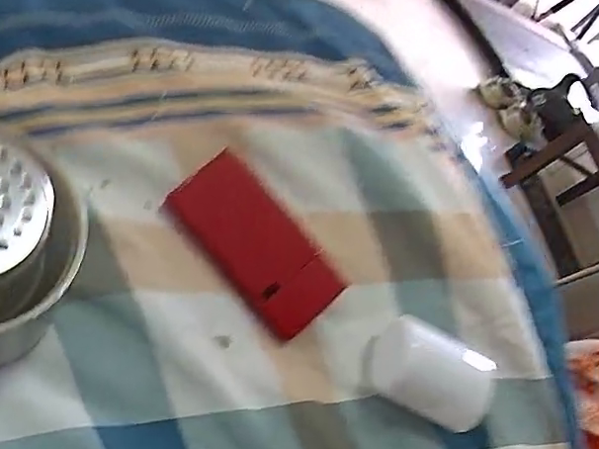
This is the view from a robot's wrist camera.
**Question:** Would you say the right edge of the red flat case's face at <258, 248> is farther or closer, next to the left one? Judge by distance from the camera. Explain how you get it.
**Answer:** Normal (right, down, forward): x=0.42, y=-0.35, z=-0.84
Result: Farther

